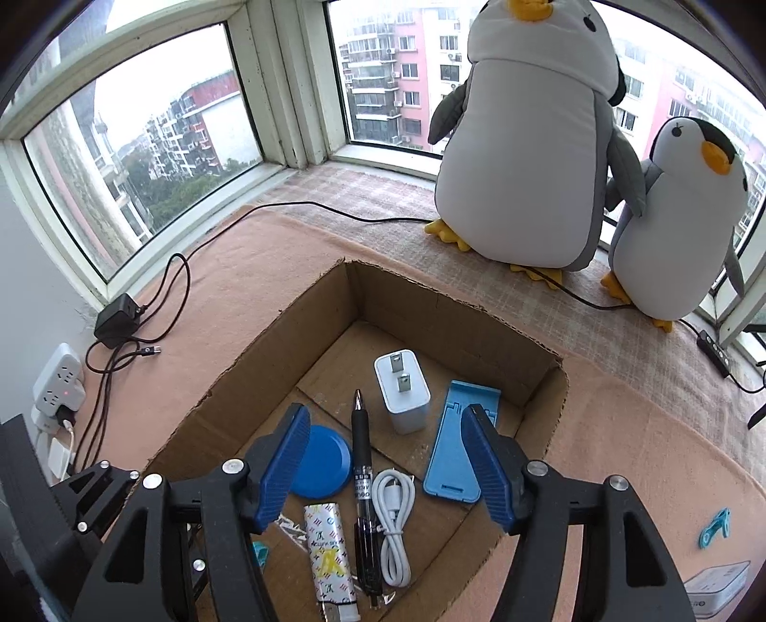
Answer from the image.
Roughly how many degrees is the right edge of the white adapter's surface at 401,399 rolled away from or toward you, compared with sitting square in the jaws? toward me by 7°
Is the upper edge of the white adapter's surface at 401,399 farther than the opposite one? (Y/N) Y
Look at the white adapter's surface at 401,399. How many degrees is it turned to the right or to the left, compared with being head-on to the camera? to the left by 4°
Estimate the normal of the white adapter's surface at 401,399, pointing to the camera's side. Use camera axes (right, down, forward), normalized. [-0.13, -0.59, -0.79]
